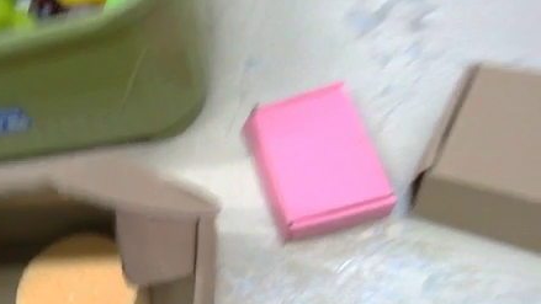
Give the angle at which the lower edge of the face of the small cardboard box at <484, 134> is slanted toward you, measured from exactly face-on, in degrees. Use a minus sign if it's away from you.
38
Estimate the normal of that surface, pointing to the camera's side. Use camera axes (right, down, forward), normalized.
[-0.10, -0.59, -0.80]
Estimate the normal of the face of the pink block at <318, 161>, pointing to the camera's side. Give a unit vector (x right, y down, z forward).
[-0.09, -0.59, -0.80]
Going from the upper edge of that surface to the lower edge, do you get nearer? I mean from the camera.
Yes
